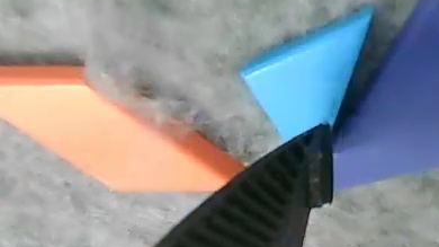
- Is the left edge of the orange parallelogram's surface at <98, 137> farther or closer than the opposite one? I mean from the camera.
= farther
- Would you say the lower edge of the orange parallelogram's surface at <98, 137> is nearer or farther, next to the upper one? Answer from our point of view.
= farther
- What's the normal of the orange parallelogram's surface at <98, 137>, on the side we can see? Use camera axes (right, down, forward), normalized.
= x=-0.33, y=0.56, z=-0.76
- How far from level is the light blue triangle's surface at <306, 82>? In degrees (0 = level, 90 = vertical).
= 3 degrees
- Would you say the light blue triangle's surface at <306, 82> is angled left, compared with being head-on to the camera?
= yes
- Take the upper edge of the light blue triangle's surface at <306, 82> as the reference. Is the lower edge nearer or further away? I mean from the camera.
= further away
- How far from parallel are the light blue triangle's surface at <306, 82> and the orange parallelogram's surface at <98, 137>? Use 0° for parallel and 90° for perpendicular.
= 5 degrees
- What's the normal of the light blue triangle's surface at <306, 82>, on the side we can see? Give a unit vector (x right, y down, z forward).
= x=-0.26, y=0.61, z=-0.75
